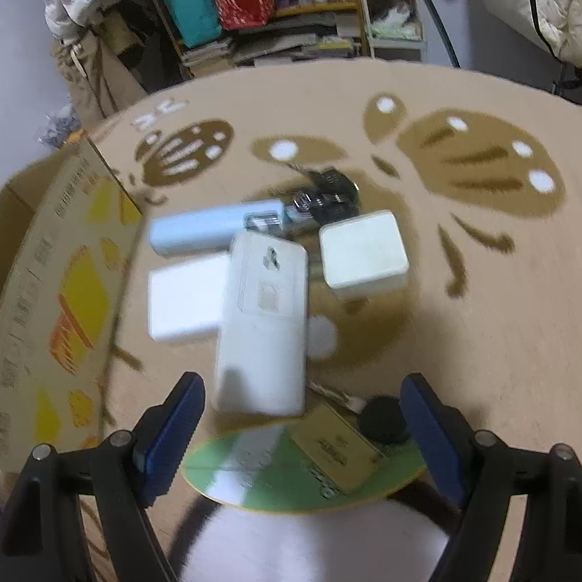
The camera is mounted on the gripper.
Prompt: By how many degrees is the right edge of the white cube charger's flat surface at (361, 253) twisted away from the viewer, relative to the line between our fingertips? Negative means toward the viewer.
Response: -20

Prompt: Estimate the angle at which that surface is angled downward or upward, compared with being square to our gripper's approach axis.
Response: Up by 38 degrees.

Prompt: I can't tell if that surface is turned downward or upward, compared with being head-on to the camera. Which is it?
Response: Up.

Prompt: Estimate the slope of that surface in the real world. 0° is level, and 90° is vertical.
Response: 9 degrees.

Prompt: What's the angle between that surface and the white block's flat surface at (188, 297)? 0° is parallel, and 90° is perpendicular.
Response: 14 degrees.

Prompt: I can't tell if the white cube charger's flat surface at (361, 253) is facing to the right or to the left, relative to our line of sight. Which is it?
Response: Left.

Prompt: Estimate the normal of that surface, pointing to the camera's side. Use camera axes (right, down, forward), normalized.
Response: x=-0.36, y=-0.38, z=-0.85

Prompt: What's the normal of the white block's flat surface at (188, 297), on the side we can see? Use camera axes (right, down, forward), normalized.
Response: x=-0.14, y=-0.37, z=-0.92

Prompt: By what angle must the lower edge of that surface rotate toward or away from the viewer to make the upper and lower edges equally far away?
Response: Turn it away from the viewer by 23 degrees.

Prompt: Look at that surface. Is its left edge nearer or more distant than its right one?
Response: More distant.

